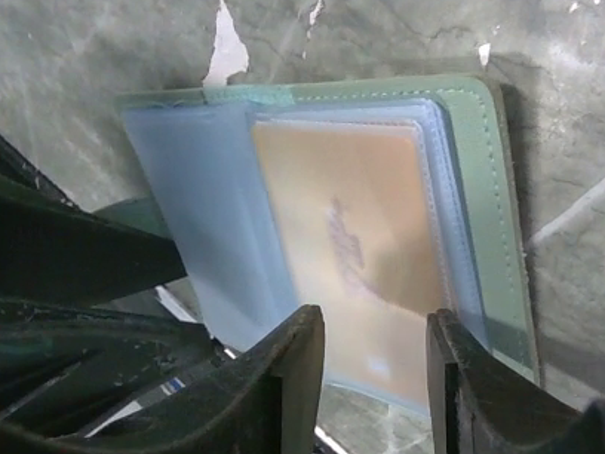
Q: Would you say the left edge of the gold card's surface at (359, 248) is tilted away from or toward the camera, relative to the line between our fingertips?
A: Away
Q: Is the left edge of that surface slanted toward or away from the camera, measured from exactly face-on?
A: Away
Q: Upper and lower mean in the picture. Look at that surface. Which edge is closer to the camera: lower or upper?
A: Upper
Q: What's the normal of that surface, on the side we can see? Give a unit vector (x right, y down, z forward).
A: x=-0.69, y=0.42, z=-0.59
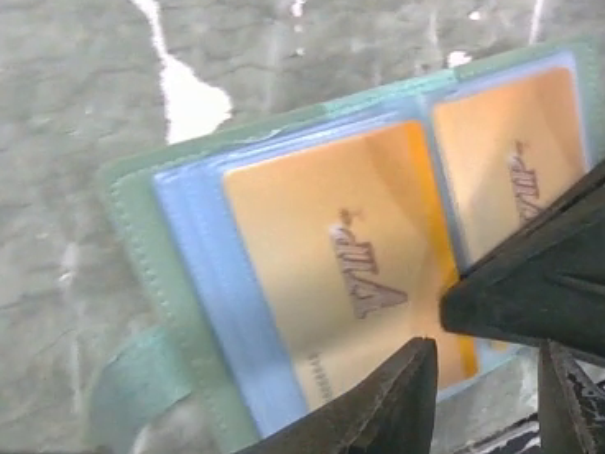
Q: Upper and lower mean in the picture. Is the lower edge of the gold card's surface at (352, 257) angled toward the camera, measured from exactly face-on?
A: No
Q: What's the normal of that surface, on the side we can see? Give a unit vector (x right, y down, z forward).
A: x=0.32, y=0.14, z=-0.94
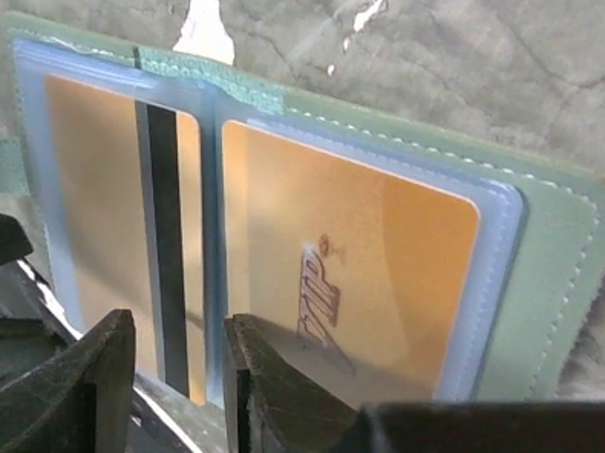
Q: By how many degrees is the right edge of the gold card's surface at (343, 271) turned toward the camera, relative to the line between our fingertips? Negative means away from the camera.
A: 42
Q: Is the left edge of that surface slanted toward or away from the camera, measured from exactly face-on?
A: Away
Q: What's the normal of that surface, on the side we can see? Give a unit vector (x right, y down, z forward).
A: x=-0.55, y=0.36, z=-0.76
